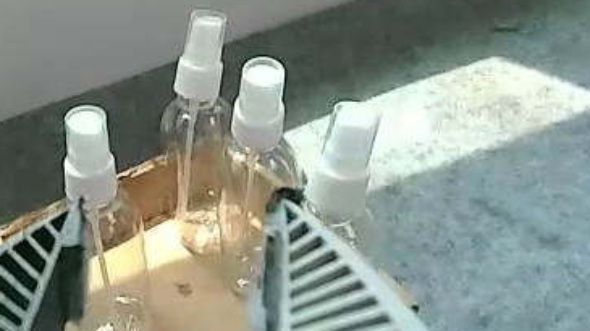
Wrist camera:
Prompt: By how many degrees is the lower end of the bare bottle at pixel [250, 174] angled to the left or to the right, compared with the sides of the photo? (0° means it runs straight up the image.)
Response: to the left by 10 deg

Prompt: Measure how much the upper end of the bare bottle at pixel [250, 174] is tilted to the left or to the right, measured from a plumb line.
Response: to the right by 7 deg

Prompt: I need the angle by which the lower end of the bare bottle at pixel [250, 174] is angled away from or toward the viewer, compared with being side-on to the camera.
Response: away from the viewer by 54 deg

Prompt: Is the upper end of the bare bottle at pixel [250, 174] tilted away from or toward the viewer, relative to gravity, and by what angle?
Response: toward the viewer by 9 deg

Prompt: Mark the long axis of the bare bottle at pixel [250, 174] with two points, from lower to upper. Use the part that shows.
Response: [231, 292] and [270, 57]

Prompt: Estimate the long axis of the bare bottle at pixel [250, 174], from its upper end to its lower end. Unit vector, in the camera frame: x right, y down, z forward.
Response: (-0.15, 0.61, 0.77)

